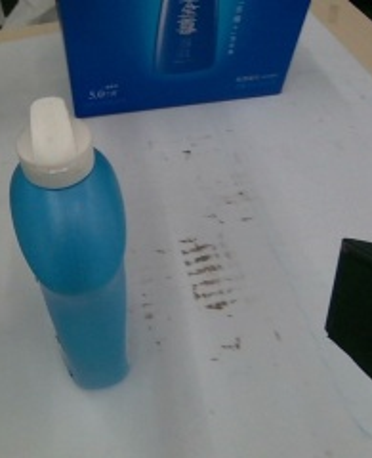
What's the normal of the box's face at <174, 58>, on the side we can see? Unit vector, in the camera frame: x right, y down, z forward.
[0.22, 0.78, -0.59]
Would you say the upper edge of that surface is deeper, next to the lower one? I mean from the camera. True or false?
false
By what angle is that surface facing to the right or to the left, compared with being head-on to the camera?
right by 15 deg
